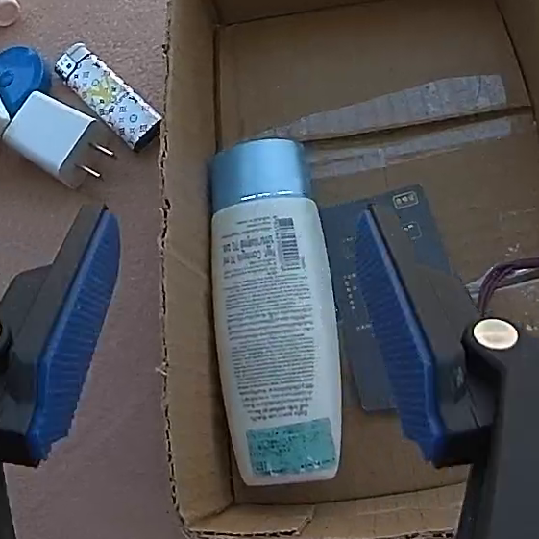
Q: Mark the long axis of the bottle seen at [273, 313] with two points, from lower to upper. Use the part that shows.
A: [294, 484] and [251, 140]
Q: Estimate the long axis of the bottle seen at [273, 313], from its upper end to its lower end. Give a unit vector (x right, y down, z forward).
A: x=0.12, y=0.96, z=-0.27
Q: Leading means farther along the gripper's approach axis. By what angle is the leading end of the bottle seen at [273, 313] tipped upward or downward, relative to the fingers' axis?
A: 39 deg up.
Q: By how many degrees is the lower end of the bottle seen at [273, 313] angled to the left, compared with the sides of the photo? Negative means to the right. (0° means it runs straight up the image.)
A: -7
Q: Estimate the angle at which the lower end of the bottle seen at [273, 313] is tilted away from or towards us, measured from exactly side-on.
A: 12 deg towards.
